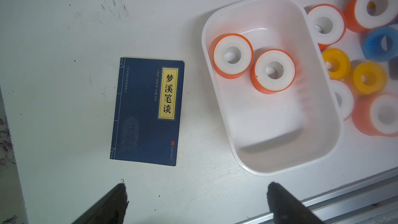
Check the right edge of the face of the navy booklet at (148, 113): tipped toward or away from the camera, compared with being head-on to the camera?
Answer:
toward
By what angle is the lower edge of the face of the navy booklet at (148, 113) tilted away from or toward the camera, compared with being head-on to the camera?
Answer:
toward by 4 deg
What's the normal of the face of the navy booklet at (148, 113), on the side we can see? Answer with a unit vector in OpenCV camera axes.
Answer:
x=-0.09, y=-0.07, z=-0.99
